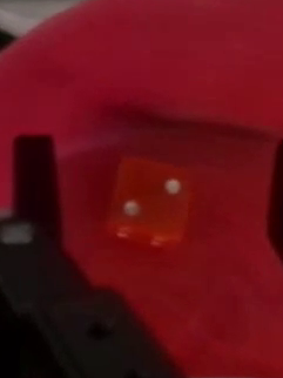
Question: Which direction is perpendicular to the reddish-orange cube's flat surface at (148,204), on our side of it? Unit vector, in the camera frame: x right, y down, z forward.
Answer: x=0.08, y=0.04, z=-1.00

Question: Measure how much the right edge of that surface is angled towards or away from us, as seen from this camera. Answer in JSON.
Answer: {"direction": "away", "degrees": 5}

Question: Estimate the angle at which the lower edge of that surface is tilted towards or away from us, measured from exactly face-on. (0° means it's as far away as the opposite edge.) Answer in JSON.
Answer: {"direction": "away", "degrees": 3}

